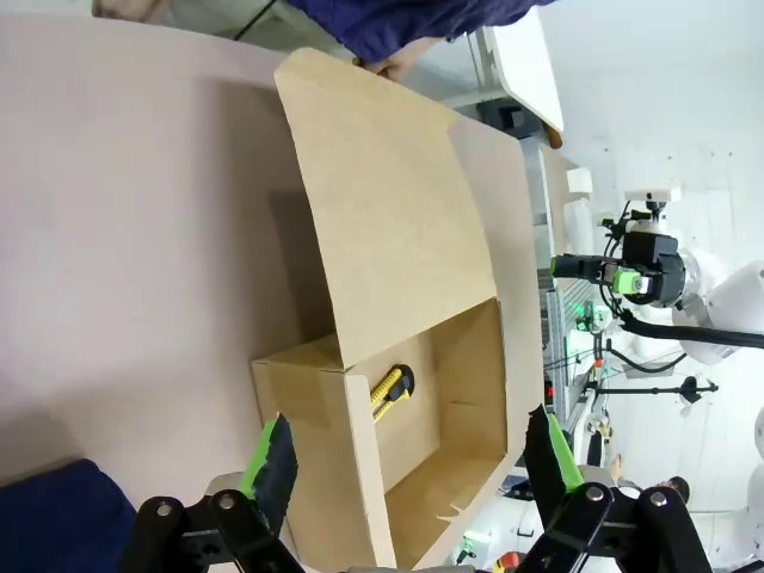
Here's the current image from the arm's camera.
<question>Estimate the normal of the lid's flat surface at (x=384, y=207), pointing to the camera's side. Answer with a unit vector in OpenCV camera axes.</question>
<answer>(0.79, -0.18, -0.59)</answer>
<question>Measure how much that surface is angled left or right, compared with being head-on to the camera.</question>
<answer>56° right</answer>
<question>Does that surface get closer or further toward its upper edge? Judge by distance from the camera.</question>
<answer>Further</answer>
